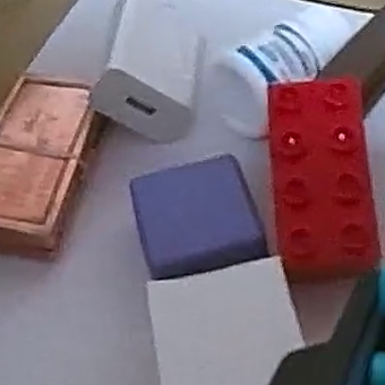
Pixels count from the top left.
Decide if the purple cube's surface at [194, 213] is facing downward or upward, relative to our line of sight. Up
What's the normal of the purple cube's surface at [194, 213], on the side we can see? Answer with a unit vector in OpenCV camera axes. [-0.16, -0.66, -0.74]
